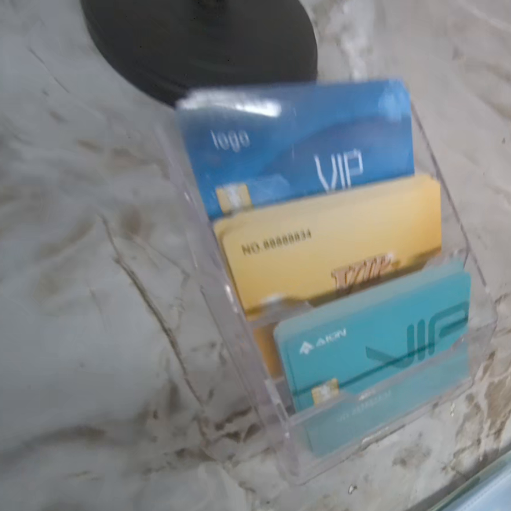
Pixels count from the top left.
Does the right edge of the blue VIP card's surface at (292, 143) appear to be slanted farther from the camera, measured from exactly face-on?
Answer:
Yes
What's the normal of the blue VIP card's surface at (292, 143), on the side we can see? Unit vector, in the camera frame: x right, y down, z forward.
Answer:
x=0.23, y=0.13, z=-0.96
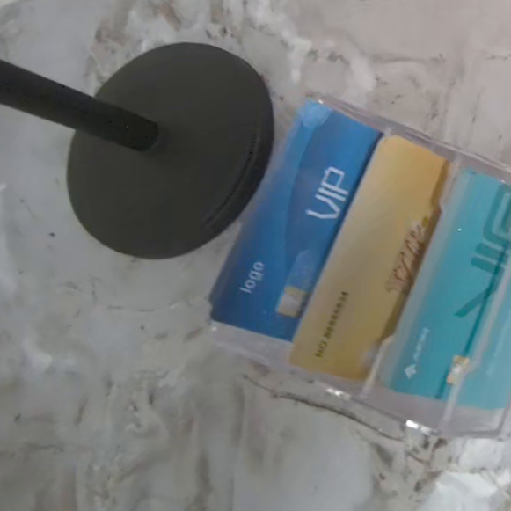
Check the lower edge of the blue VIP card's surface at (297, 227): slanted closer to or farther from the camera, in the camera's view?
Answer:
Farther from the camera
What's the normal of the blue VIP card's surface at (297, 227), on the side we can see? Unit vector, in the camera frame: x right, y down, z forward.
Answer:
x=0.06, y=0.17, z=-0.98
